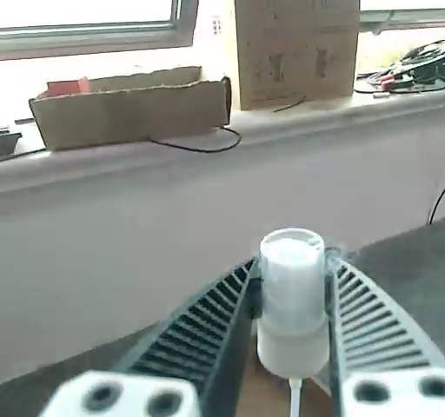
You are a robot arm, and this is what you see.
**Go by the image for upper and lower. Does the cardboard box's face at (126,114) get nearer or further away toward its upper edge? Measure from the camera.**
nearer

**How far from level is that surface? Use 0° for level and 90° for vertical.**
80°

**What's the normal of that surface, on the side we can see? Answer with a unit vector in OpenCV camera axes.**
x=0.21, y=0.53, z=-0.82

